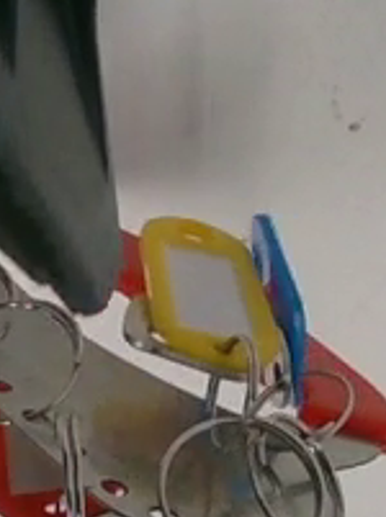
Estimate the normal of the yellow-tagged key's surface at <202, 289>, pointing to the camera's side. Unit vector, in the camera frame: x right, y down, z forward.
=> [0.30, -0.82, -0.48]
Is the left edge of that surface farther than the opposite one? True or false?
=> False.
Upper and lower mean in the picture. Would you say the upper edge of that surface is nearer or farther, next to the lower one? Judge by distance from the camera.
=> Farther.
